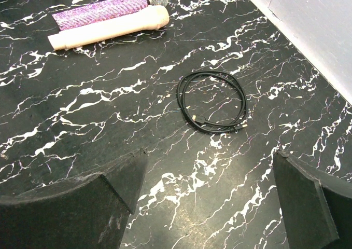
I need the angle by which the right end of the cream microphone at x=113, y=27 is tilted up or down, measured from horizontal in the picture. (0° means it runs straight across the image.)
14° up
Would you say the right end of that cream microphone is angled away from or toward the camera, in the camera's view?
away
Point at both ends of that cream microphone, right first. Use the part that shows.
x=168, y=14 and x=51, y=43
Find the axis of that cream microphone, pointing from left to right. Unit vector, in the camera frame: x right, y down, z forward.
[0.88, -0.42, 0.22]
